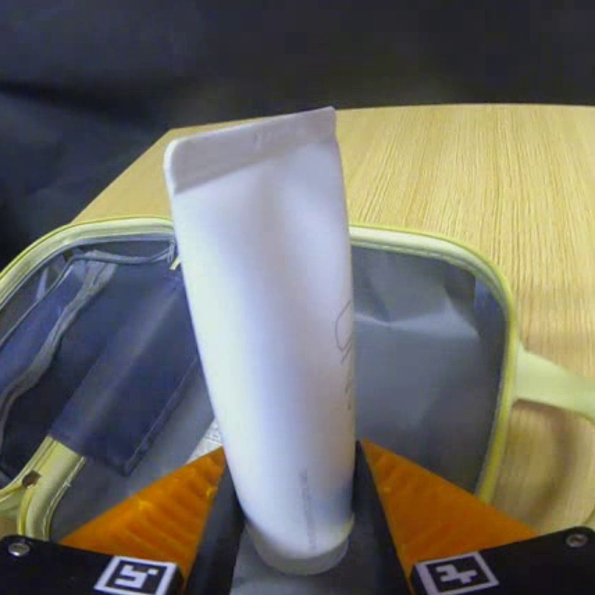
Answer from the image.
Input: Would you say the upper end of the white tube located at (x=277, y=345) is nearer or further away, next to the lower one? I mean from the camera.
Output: nearer
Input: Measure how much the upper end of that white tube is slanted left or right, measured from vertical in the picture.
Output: 6 deg left
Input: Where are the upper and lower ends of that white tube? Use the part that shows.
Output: (x=256, y=112) and (x=304, y=575)
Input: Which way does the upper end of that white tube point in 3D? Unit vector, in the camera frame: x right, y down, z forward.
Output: [-0.06, -0.94, -0.35]
